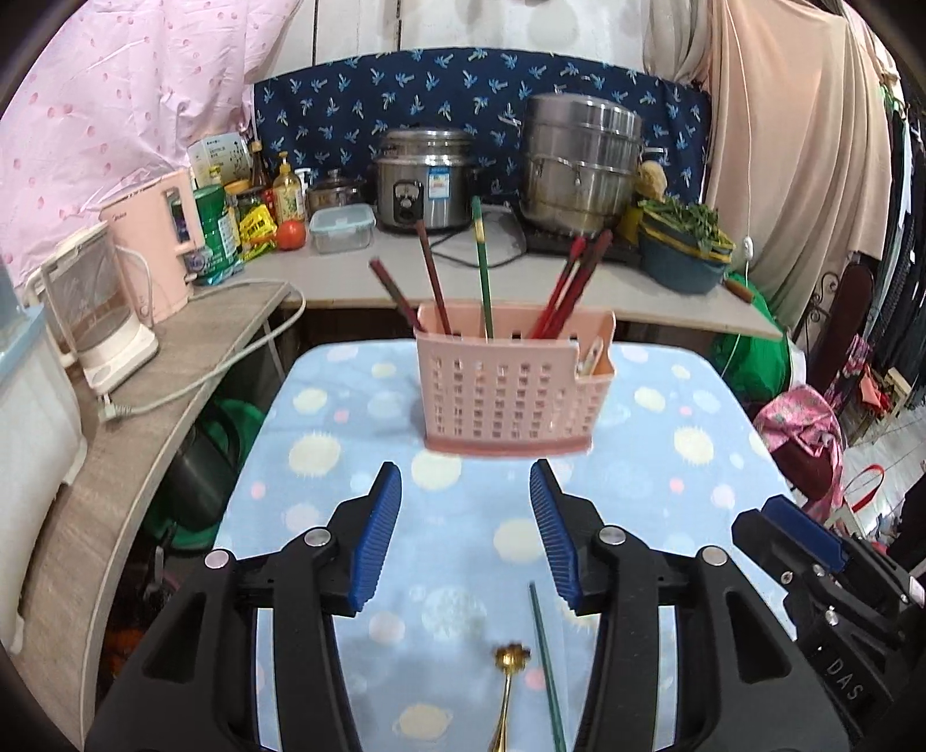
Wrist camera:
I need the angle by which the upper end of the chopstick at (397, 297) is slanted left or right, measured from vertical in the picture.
34° left
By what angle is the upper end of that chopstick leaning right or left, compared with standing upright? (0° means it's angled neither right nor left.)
23° left
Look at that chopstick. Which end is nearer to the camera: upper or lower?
the upper end
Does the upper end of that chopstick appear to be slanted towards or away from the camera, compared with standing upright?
towards the camera
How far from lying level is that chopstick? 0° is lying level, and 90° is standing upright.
66°
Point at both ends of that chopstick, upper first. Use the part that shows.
(372, 258) and (423, 335)
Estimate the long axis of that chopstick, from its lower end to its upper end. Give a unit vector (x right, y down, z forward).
x=-0.35, y=-0.56, z=-0.75
